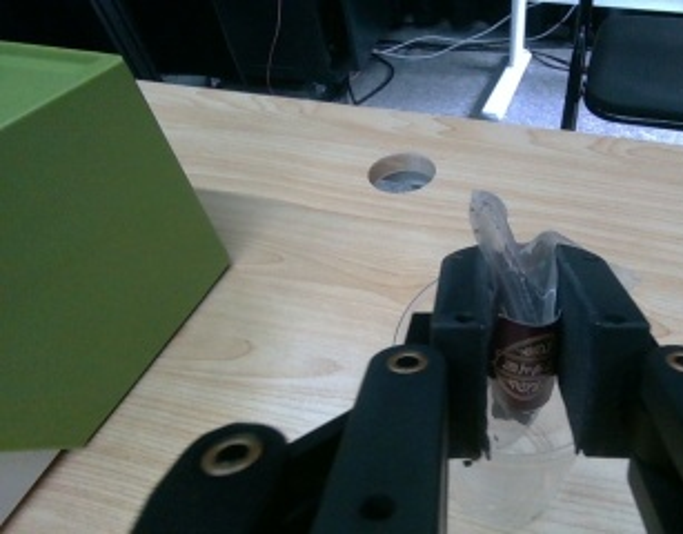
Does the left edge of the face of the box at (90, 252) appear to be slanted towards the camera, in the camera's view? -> yes
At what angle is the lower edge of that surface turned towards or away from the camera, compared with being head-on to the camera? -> away from the camera by 12°
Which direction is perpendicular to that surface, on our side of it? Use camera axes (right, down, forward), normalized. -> x=0.89, y=0.17, z=-0.42
